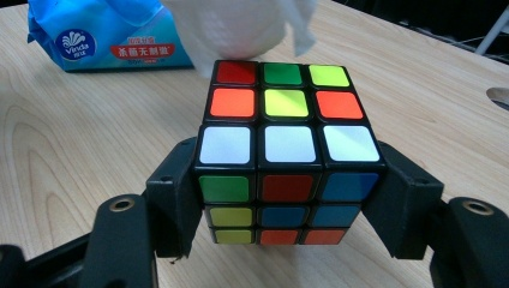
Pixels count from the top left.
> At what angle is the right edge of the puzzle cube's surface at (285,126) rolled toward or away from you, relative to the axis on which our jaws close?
1° away
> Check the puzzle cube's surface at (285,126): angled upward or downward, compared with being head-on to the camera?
up
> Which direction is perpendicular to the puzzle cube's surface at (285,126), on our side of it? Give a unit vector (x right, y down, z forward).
[0.03, -0.60, -0.80]
